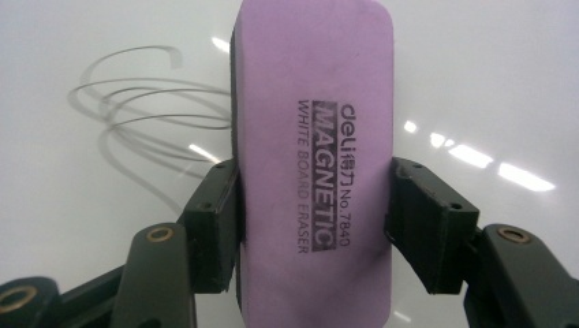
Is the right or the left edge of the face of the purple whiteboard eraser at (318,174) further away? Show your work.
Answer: Normal (right, down, forward): (0.20, 0.10, -0.97)
Result: the right edge
